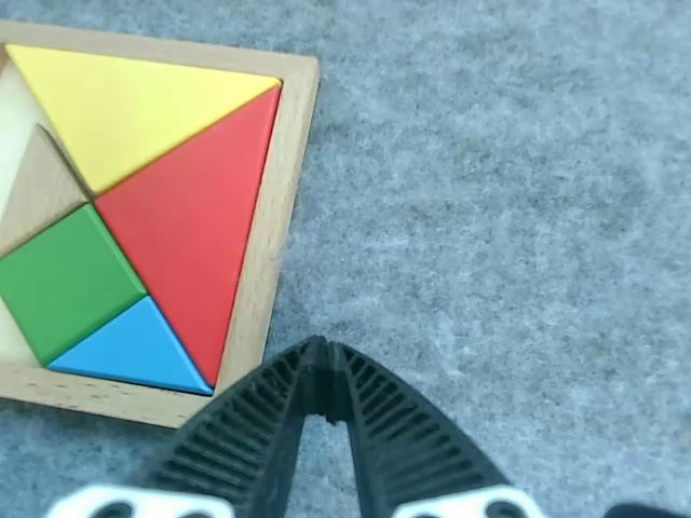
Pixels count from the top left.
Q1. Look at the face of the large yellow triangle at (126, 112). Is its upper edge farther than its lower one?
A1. Yes.

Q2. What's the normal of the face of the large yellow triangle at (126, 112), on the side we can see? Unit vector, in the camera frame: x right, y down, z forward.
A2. [-0.04, -0.27, -0.96]

